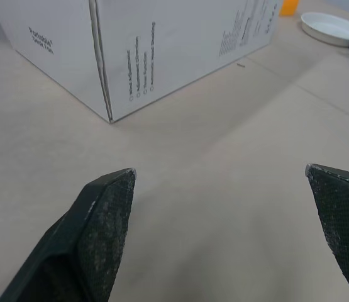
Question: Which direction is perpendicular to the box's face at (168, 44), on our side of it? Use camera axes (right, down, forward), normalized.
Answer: [0.72, 0.56, -0.41]

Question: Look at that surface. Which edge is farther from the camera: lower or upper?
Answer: The lower edge.

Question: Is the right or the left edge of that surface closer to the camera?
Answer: The left edge.

